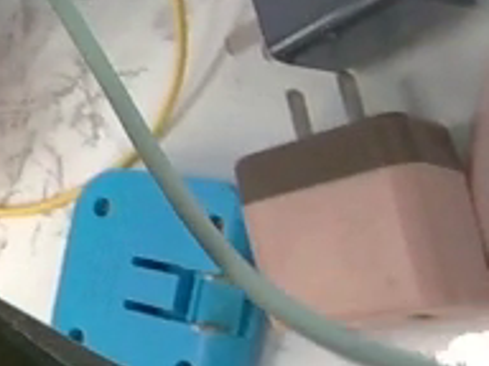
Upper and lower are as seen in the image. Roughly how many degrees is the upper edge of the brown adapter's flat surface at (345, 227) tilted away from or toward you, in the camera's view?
Away by 6 degrees.
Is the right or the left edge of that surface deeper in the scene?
Left.
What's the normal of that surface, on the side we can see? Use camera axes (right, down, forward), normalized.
x=-0.49, y=-0.13, z=-0.86
